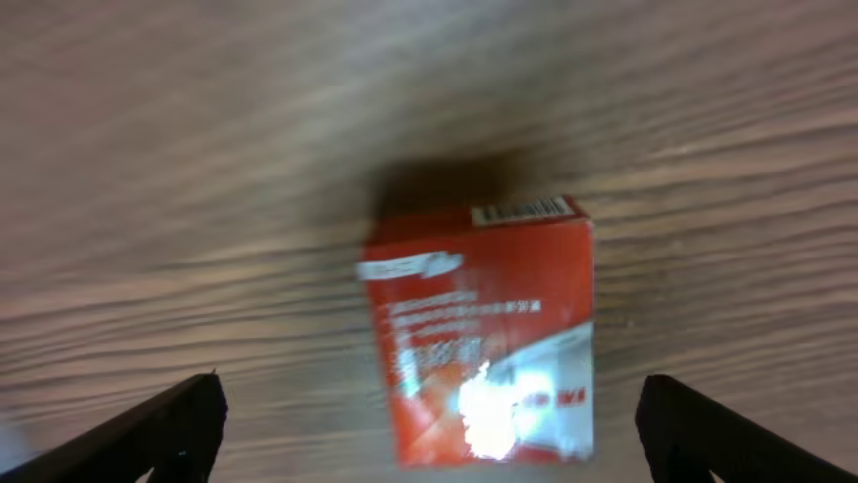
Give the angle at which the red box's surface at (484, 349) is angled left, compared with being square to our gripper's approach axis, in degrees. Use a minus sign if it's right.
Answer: 2
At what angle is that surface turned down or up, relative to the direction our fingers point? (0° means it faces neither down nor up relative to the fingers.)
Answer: 6 degrees up
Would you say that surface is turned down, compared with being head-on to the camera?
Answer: yes
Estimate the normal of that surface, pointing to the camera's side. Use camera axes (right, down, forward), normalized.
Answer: (-0.03, 0.32, -0.95)
